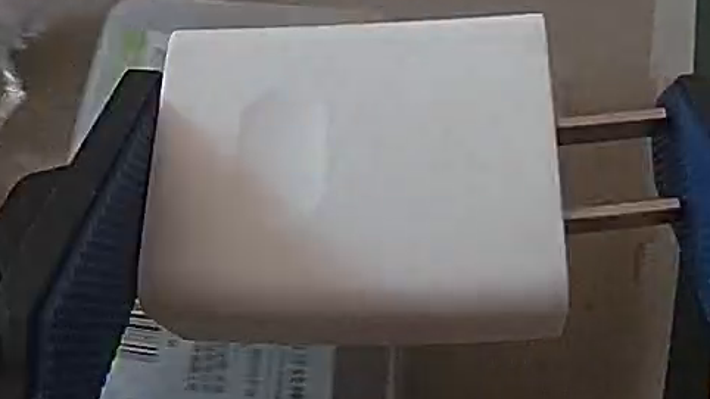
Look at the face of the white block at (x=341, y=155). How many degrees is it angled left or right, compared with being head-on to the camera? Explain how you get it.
Normal (right, down, forward): (-0.15, -0.35, -0.93)
Result: 10 degrees left
